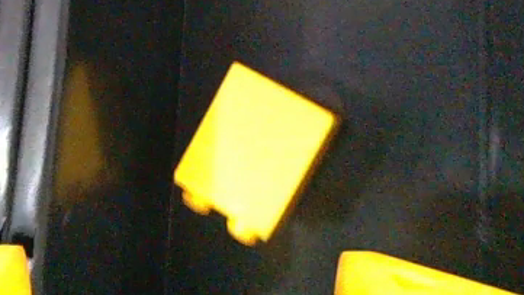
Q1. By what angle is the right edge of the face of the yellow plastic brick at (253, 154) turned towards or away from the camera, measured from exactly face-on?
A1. 11° towards

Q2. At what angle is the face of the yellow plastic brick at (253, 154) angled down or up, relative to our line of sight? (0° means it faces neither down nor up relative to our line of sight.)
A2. 0°

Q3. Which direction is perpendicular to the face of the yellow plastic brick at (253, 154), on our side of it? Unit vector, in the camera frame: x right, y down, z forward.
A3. [-0.18, -0.02, -0.98]

